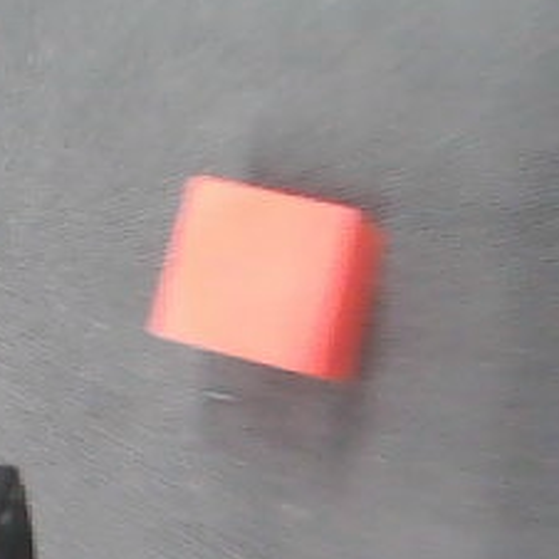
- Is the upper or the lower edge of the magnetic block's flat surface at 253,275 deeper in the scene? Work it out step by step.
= Normal (right, down, forward): (-0.28, -0.18, -0.94)
Result: Upper.
